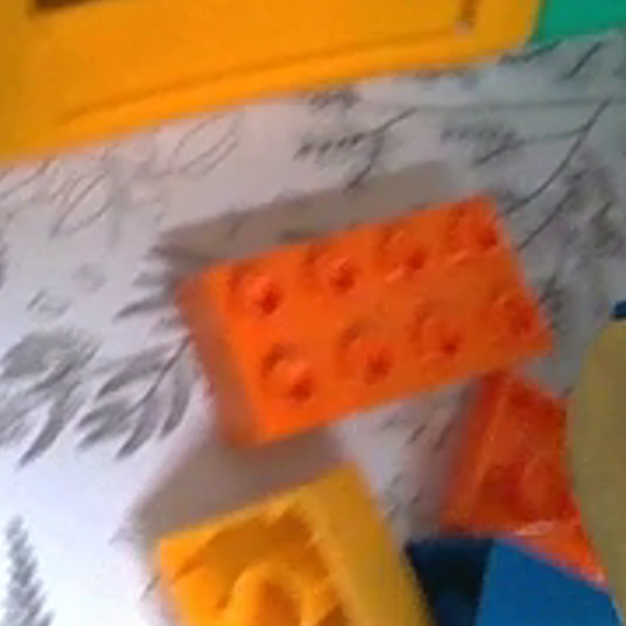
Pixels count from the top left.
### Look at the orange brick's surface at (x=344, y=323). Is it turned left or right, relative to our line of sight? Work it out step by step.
Normal (right, down, forward): x=0.39, y=-0.21, z=-0.89
Result: right

